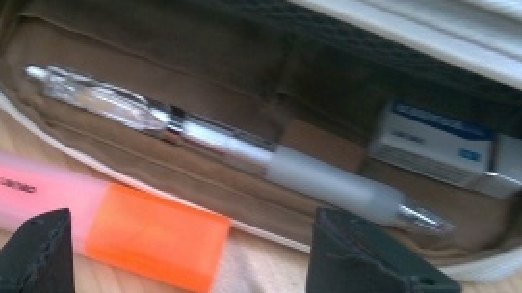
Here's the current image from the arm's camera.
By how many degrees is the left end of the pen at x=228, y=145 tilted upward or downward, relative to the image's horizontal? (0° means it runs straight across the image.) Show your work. Ends: left x=25, y=68; right x=452, y=231
Result: 21° up
